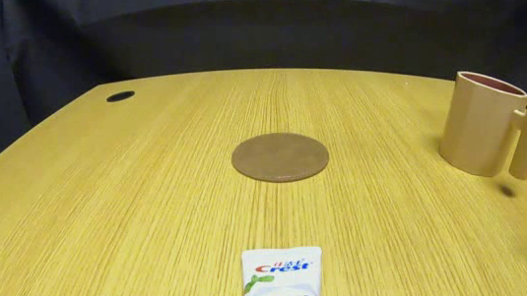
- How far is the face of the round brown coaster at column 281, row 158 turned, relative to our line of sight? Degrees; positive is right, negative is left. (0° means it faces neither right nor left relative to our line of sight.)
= -1
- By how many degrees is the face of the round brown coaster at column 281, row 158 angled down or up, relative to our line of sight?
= 59° up
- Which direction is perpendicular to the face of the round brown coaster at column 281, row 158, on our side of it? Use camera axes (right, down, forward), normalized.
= x=-0.04, y=-0.87, z=-0.49
